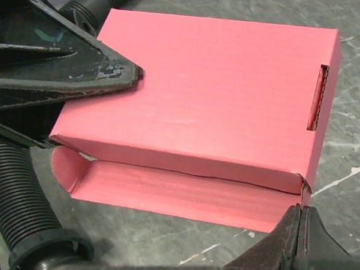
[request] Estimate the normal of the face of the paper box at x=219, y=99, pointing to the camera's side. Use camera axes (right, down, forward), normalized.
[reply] (-0.43, -0.40, -0.81)
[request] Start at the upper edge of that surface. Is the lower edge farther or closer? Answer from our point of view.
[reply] Closer
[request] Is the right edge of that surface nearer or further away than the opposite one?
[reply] Nearer
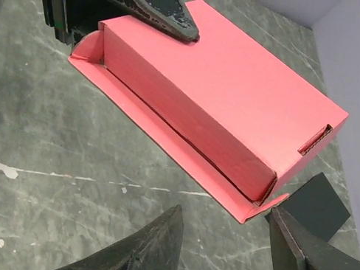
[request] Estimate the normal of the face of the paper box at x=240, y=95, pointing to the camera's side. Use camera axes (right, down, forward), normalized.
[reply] (0.16, -0.66, -0.74)
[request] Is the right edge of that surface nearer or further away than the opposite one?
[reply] Further away
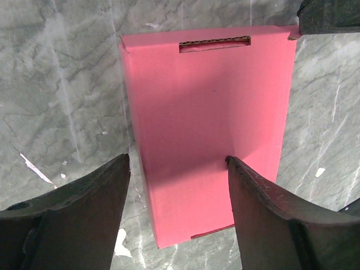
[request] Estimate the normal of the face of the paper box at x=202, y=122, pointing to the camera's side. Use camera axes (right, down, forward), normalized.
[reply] (0.28, 0.46, -0.85)
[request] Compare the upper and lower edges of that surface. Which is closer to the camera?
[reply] Upper
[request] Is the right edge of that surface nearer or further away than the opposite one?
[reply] Further away
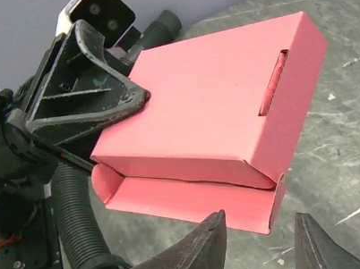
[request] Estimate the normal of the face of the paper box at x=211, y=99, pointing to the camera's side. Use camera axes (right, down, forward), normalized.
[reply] (-0.69, -0.48, -0.55)
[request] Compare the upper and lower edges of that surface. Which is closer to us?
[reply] Lower
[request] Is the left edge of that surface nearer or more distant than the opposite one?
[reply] More distant
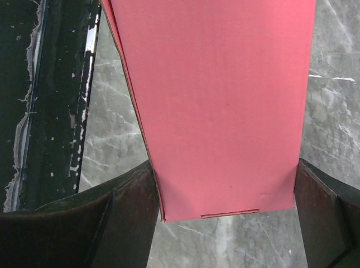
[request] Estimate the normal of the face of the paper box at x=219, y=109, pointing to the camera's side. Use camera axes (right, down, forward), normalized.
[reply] (-0.09, 0.45, -0.89)
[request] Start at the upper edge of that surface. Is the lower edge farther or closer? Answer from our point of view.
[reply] Farther
